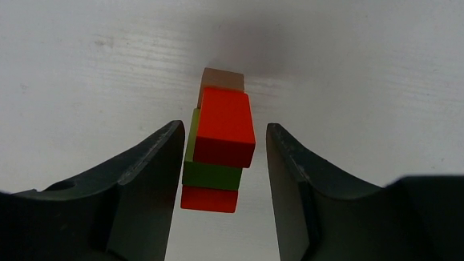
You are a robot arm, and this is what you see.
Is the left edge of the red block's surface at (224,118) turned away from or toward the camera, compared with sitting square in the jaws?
toward the camera
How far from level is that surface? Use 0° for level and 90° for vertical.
89°
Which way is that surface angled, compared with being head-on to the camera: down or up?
up
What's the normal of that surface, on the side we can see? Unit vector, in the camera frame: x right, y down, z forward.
[0.14, -0.84, -0.53]
